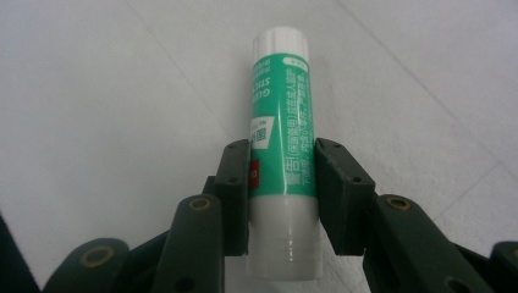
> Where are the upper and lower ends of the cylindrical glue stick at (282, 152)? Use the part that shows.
(279, 27) and (285, 280)
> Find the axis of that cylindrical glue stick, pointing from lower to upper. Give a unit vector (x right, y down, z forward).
x=0.00, y=-0.97, z=0.25
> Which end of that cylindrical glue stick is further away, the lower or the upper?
the upper end
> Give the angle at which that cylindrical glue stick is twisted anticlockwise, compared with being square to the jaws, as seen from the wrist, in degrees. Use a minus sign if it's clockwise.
0
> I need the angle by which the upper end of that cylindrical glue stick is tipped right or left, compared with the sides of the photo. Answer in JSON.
{"direction": "left", "degrees": 1}
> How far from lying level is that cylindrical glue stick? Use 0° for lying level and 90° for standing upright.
3°
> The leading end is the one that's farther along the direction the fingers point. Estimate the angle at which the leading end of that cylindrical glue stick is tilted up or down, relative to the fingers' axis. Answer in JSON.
{"direction": "up", "degrees": 57}
